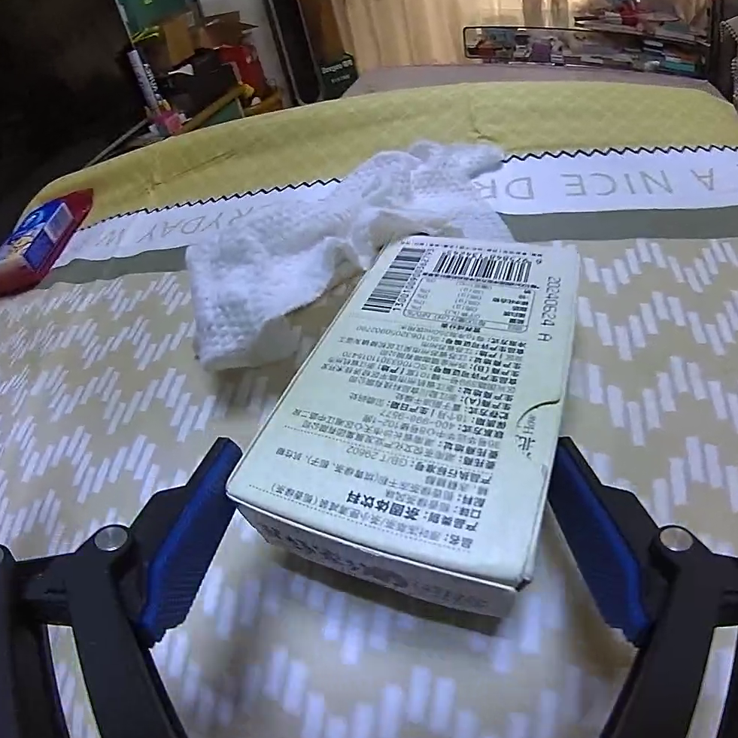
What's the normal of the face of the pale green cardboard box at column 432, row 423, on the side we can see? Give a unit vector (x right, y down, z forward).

(-0.21, -0.68, -0.70)

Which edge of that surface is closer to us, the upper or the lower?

the lower edge

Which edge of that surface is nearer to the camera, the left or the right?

the right edge

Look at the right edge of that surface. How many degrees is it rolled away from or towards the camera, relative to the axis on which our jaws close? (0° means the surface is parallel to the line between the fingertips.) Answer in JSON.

{"direction": "towards", "degrees": 11}

